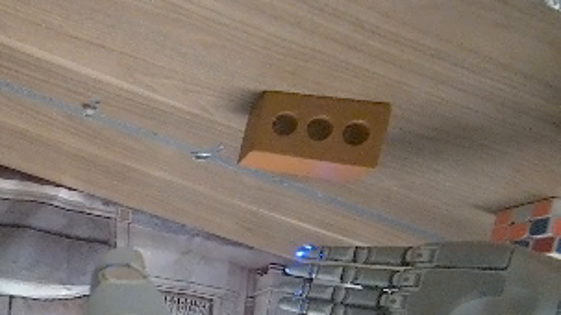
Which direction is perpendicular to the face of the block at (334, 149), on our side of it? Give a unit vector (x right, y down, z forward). [0.29, -0.29, -0.91]
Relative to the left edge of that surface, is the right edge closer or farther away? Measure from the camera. farther away
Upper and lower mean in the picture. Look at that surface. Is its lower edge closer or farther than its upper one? closer
